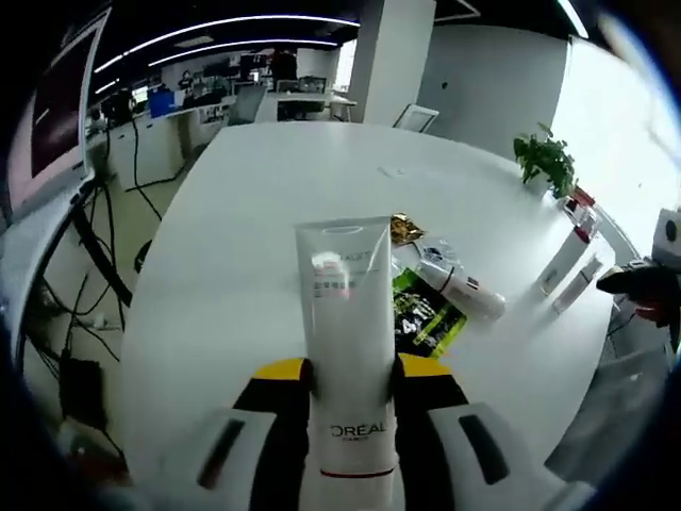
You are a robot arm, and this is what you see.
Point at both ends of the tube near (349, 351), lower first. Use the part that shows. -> (351, 480) and (346, 218)
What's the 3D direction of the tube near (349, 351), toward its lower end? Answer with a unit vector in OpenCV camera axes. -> [0.02, 0.98, -0.19]
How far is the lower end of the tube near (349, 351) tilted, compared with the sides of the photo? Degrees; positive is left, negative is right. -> -1
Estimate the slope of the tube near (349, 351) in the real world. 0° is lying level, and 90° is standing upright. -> 34°
